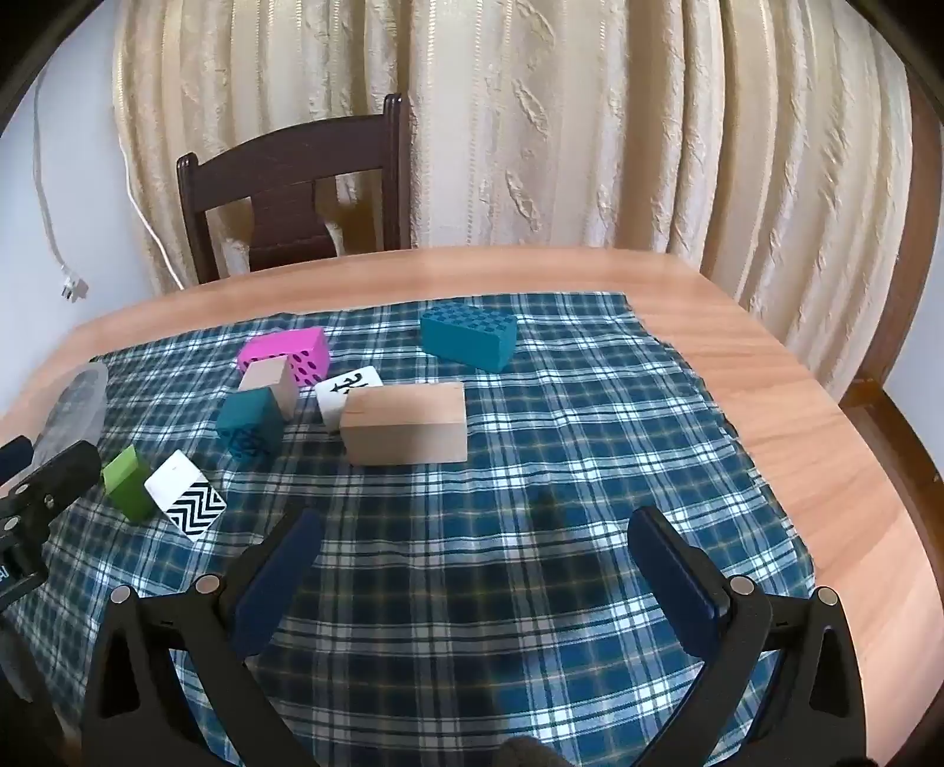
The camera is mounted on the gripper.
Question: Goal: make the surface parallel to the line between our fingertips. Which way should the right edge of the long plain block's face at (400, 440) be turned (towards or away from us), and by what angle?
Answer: turn it towards us by 4°

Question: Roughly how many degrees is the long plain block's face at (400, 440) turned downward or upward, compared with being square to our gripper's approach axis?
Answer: down by 22°

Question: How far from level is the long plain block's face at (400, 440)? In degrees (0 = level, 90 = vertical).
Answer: 86°

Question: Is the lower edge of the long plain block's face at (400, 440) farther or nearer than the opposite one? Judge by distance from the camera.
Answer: farther

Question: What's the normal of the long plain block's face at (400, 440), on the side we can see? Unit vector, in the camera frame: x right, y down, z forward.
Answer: (0.07, 0.56, -0.82)

